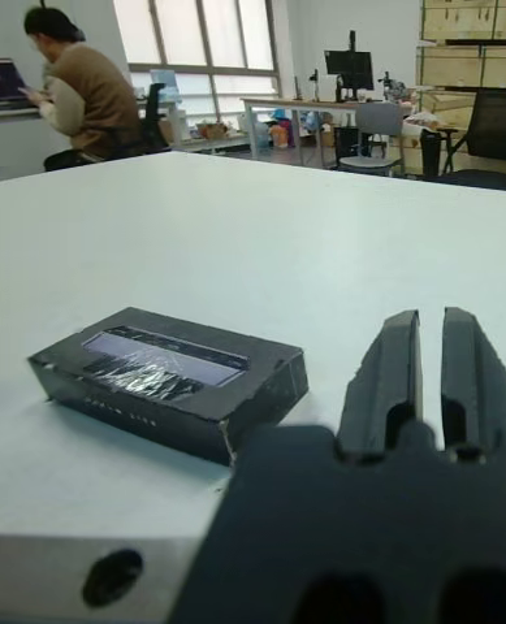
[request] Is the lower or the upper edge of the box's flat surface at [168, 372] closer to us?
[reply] lower
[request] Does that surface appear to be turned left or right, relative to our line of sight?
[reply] left
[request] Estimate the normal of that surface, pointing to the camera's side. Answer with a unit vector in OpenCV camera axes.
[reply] (-0.15, -0.88, -0.46)
